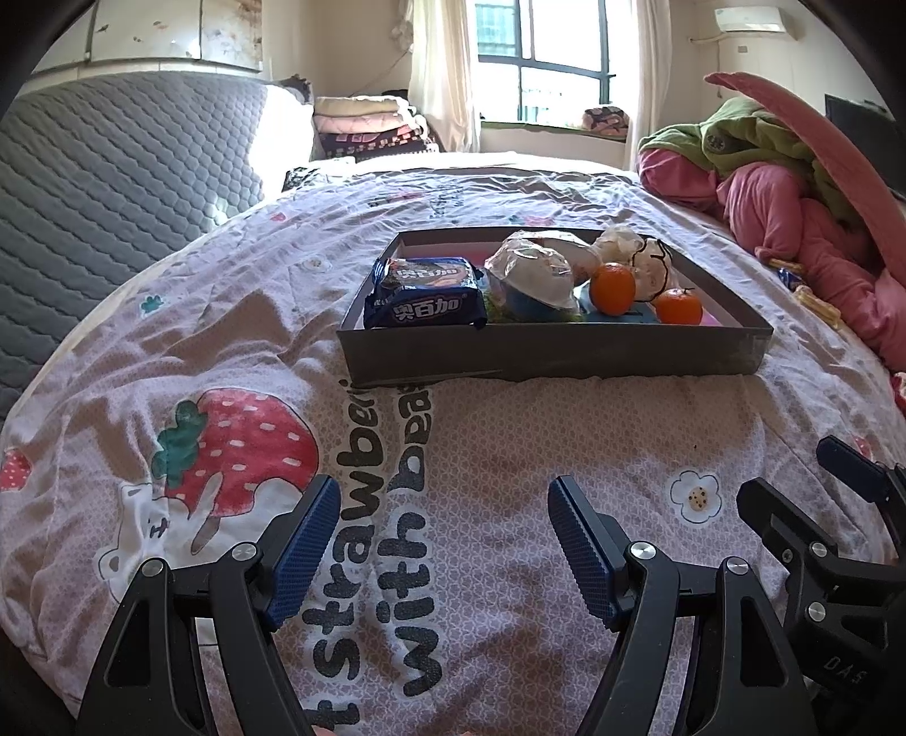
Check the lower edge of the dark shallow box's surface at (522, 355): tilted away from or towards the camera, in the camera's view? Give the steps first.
Normal (right, down, forward): (-0.03, 0.57, -0.82)
Result: Away from the camera.
